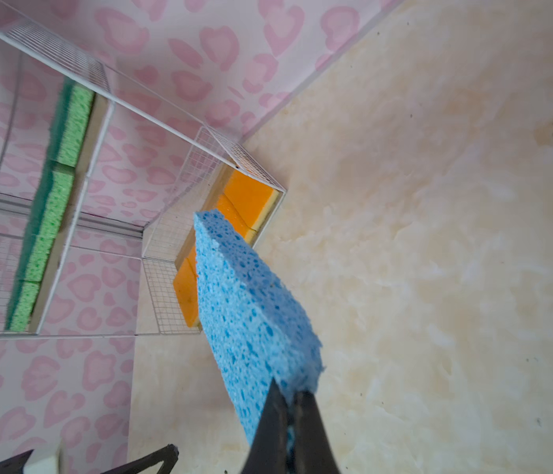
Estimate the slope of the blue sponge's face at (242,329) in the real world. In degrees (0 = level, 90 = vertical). 19 degrees
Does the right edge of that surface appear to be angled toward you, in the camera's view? yes
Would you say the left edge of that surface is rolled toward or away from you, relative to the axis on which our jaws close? away from me
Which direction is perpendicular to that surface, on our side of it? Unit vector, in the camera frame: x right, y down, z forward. x=-0.84, y=0.05, z=-0.54
